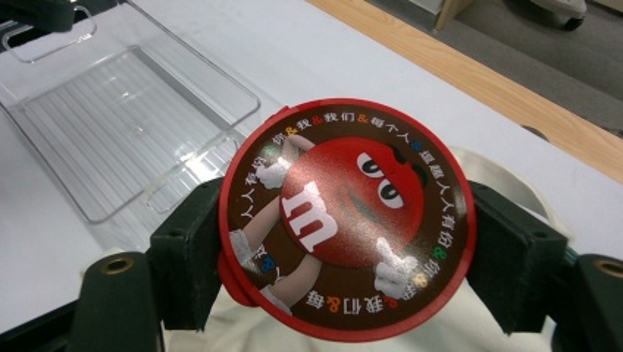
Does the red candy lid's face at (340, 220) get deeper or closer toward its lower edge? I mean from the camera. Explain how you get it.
Normal (right, down, forward): x=0.00, y=-0.29, z=-0.96
Result: closer

